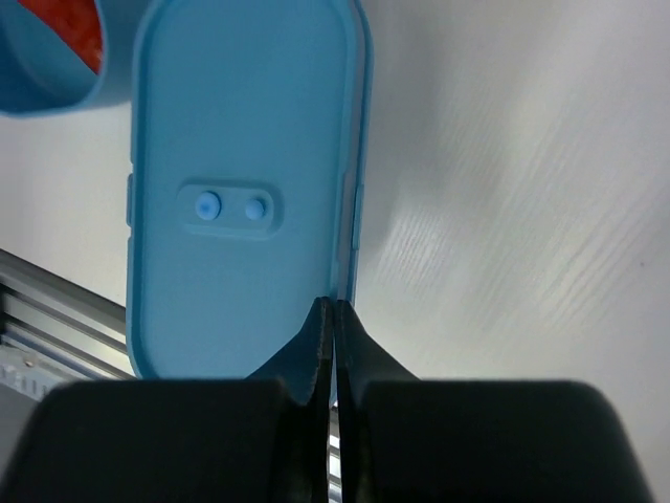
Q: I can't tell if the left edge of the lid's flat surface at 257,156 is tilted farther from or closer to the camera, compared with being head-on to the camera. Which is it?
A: farther
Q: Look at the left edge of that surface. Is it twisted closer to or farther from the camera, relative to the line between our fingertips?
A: farther
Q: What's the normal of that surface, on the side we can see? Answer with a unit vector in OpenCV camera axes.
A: [-0.30, 0.10, -0.95]
